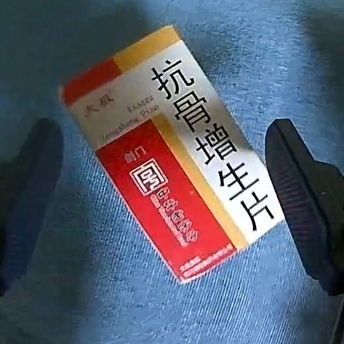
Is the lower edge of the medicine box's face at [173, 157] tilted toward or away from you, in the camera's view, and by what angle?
2° away from me

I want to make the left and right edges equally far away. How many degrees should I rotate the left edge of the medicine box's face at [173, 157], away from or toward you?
turn it 5° away from me

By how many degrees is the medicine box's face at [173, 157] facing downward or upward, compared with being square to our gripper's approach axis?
32° upward

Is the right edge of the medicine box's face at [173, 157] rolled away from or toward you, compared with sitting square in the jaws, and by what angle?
3° away from me

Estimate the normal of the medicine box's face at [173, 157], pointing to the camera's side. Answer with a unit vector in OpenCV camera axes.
x=0.09, y=0.07, z=-0.99

